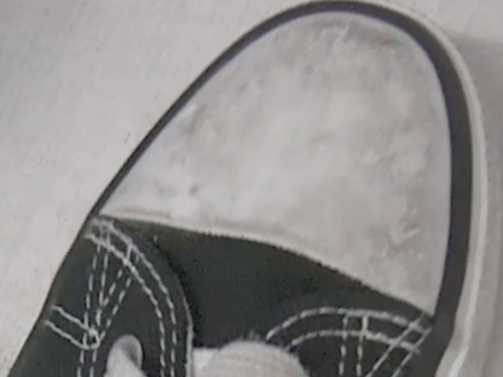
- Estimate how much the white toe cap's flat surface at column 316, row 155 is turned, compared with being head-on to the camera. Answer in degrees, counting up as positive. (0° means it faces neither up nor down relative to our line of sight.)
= 40
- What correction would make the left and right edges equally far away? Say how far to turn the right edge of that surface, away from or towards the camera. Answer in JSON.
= {"turn": "away", "degrees": 8}
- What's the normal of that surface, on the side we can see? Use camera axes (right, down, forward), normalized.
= (-0.16, -0.62, -0.77)
